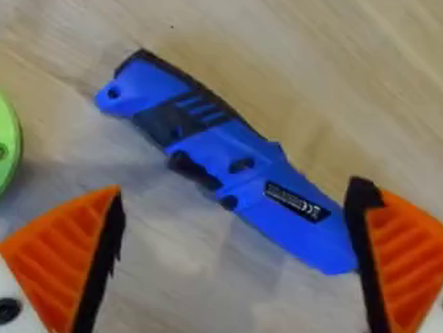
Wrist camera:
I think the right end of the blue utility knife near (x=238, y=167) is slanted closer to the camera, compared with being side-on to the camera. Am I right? No
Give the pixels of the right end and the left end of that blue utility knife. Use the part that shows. (x=355, y=267) and (x=119, y=66)
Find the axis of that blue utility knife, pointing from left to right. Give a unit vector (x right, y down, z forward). [0.75, 0.63, 0.18]
